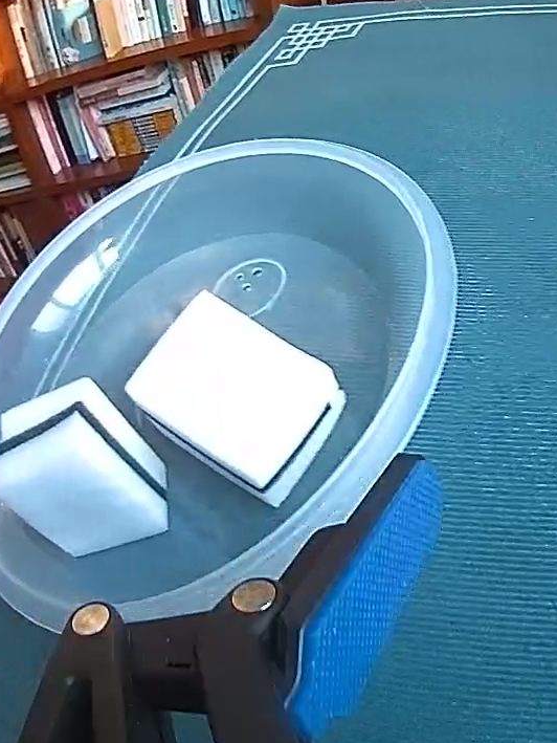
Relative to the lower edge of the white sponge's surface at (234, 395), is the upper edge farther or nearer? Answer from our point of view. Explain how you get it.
Normal (right, down, forward): x=-0.16, y=-0.40, z=-0.90
Result: Farther
